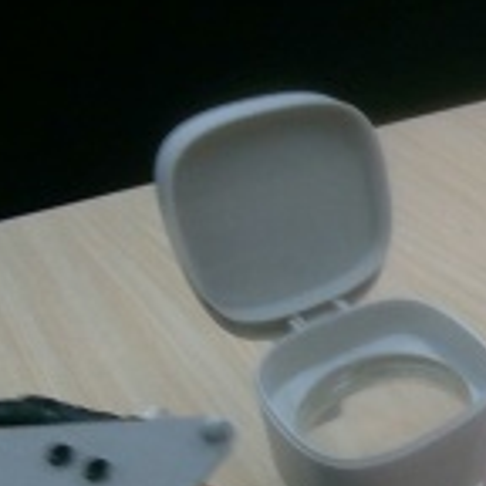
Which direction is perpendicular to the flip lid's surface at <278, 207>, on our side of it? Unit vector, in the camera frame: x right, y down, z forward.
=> [0.44, 0.37, -0.82]
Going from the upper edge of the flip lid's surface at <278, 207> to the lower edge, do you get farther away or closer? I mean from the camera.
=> Farther away.
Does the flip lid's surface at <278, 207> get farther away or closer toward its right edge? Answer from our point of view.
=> Farther away.
